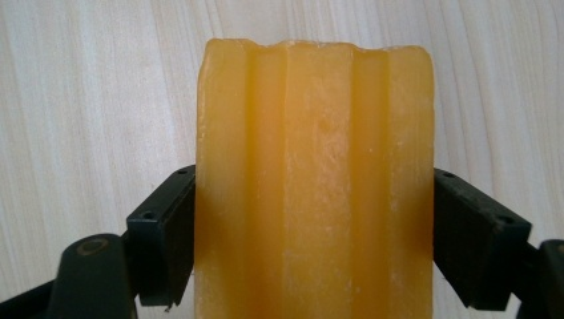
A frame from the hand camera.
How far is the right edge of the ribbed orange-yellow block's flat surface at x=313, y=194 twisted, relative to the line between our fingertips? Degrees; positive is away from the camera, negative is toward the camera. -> -1
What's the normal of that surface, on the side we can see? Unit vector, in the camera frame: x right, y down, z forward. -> x=-0.01, y=-0.01, z=-1.00
